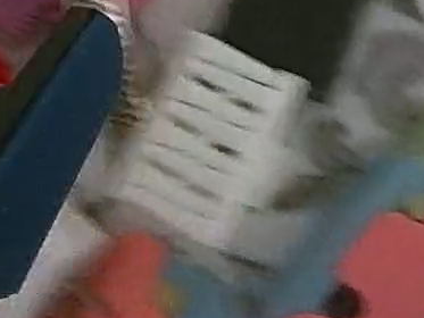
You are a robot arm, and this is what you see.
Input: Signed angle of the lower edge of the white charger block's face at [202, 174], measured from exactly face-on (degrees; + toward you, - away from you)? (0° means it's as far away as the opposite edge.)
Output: 5
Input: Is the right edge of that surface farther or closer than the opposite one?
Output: closer
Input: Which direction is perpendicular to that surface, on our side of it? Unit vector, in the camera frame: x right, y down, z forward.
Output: [-0.16, -0.10, -0.98]
